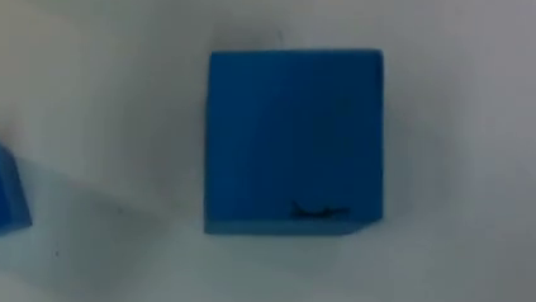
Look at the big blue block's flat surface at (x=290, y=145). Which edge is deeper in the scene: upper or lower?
The upper edge

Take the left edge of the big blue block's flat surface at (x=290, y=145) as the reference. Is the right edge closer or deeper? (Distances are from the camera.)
Deeper

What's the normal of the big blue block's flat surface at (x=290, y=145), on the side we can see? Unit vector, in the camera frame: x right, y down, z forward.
[0.14, -0.22, -0.97]

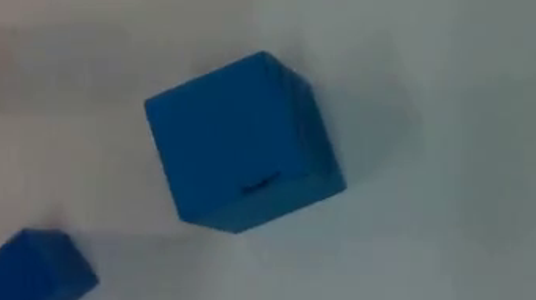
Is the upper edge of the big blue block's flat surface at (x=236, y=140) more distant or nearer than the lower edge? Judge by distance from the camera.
More distant

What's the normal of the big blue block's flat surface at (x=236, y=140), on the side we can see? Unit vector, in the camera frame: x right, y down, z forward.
[-0.34, -0.23, -0.91]

